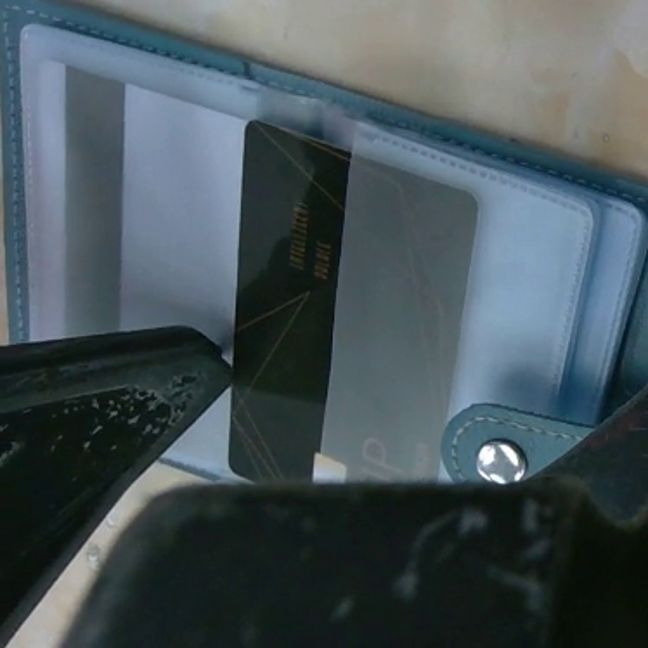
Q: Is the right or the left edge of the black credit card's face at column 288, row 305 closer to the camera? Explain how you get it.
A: Normal (right, down, forward): (-0.63, 0.31, -0.72)
Result: right
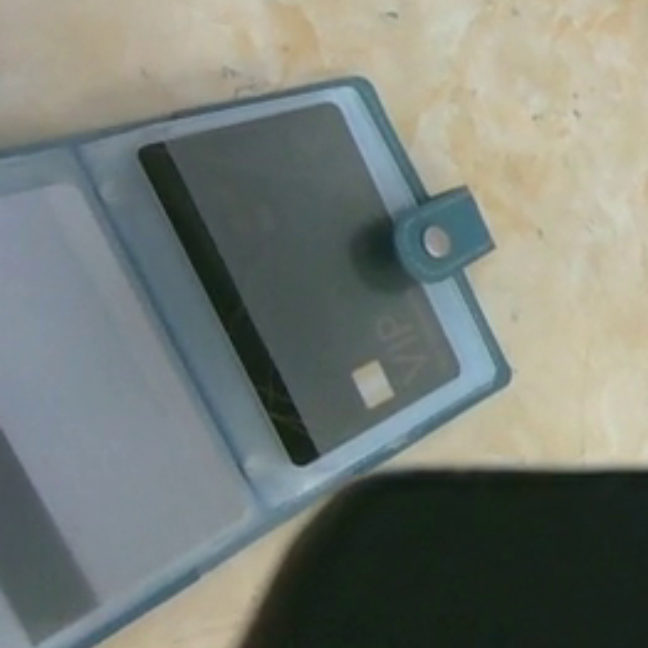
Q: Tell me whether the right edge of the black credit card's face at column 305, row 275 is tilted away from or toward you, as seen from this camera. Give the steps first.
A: Normal (right, down, forward): (0.57, -0.20, -0.79)
Result: away
